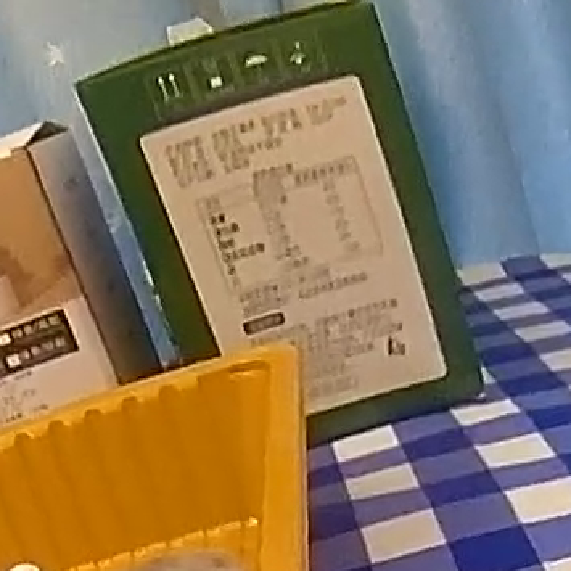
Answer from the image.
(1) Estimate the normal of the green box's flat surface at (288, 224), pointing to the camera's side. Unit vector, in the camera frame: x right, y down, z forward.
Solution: [0.12, 0.16, -0.98]
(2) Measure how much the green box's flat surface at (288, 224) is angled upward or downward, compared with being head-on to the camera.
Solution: Down by 7°
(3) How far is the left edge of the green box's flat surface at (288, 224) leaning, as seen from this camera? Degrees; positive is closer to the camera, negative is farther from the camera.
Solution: 7
